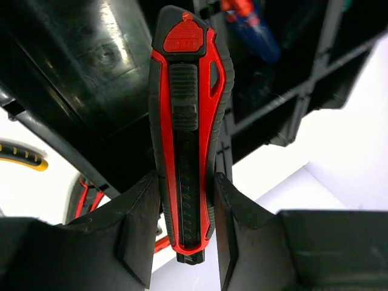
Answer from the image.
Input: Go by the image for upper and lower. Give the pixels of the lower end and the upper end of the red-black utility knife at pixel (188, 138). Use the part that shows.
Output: (185, 264) and (192, 6)
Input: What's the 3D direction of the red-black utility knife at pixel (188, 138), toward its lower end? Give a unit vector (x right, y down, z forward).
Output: [-0.03, 0.90, 0.44]
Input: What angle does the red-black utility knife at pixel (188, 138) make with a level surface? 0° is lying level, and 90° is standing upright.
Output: 20°.
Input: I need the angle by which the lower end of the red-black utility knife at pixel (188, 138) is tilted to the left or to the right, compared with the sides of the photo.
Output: 1° to the left.
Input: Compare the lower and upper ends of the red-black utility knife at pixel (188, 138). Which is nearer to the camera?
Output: The upper end.
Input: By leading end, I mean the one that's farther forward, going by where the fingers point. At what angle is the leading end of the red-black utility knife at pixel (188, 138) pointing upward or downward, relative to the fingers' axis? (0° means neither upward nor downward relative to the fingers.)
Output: 66° upward.
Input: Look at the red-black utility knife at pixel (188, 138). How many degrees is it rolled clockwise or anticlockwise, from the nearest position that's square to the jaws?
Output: 3° clockwise.
